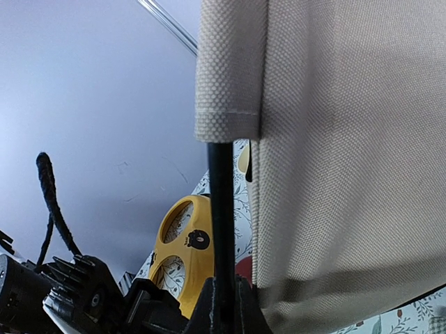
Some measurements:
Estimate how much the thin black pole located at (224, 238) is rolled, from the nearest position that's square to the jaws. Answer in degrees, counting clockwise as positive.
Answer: 0
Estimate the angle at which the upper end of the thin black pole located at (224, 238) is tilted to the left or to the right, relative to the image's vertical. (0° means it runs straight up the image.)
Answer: left by 2°
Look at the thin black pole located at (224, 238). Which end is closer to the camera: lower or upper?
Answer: upper
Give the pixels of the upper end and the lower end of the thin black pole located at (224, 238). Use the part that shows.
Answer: (221, 143) and (227, 333)
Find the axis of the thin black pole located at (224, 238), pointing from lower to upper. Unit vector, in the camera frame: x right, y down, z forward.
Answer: x=-0.03, y=-0.96, z=-0.27
